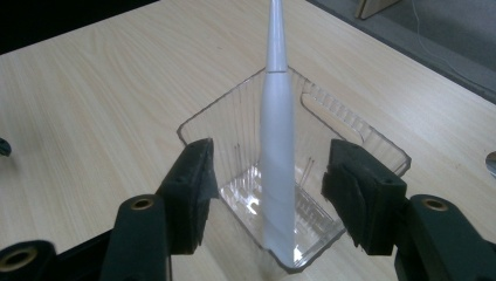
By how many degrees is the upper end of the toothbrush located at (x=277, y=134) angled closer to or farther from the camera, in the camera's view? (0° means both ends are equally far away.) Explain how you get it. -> Ends: upper (x=275, y=0); lower (x=279, y=265)
Axis, lower to upper (right, down, forward): [-0.03, -1.00, -0.09]
Result: 5° closer to the camera
